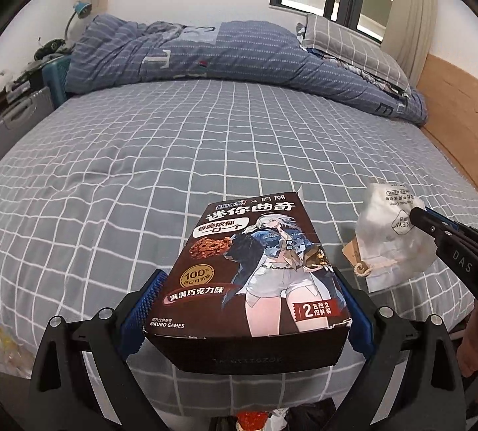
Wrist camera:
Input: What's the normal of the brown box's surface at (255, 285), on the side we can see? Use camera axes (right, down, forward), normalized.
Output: [-0.16, -0.88, -0.44]
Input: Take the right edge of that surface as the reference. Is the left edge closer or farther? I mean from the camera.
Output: Farther
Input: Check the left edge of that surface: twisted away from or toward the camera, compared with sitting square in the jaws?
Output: Away from the camera
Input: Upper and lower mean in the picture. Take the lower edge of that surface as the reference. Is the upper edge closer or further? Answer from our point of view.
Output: Further
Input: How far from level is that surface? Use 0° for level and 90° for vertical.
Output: 27 degrees
